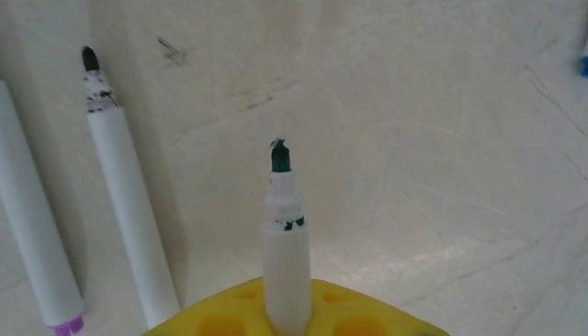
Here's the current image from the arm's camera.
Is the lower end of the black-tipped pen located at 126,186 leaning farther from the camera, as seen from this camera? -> yes
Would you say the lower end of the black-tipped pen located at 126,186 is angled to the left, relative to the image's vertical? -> no
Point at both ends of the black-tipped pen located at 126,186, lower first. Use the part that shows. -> 166,321 and 87,47
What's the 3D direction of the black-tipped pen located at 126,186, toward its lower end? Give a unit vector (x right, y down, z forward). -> x=0.16, y=0.95, z=0.25
